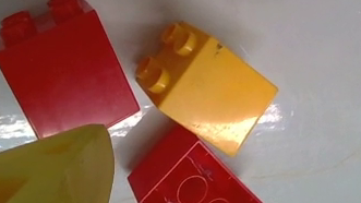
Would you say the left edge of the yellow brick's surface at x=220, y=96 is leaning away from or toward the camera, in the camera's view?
Toward

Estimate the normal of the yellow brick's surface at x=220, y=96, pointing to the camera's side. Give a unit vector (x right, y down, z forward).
x=0.34, y=0.34, z=-0.88

